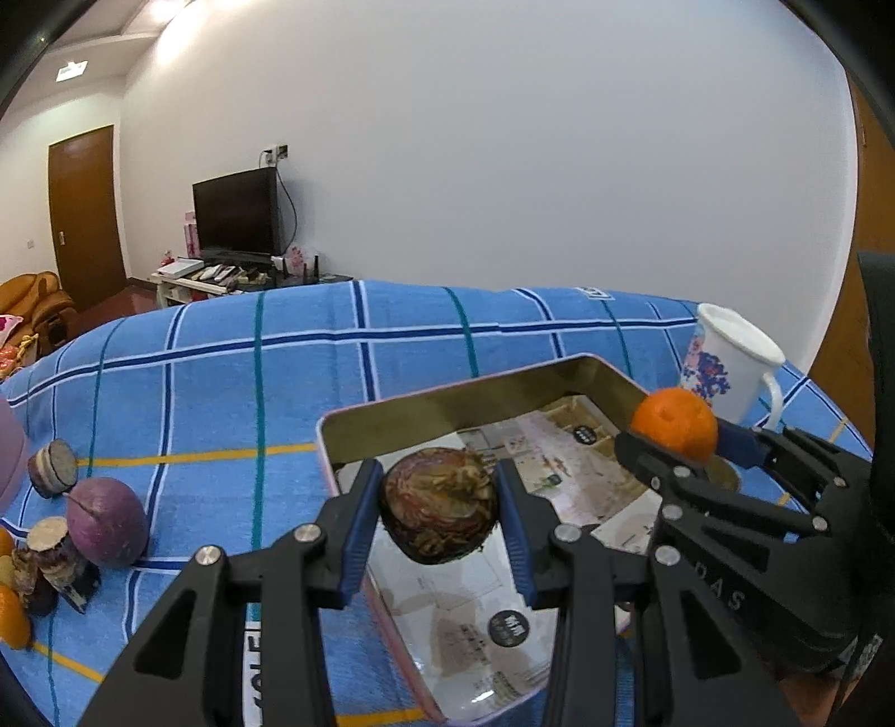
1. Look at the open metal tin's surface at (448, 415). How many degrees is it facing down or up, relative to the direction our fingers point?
Down by 25 deg
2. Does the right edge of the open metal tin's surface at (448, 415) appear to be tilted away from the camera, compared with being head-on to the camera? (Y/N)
Y
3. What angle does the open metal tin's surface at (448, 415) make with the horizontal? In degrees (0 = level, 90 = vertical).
88 deg
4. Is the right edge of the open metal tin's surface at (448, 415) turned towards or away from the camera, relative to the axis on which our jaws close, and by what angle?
Away from the camera by 26 deg
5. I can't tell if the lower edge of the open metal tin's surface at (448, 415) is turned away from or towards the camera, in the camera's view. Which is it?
Away from the camera
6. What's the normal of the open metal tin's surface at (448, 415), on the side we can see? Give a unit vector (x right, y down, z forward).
[0.46, 0.54, -0.70]
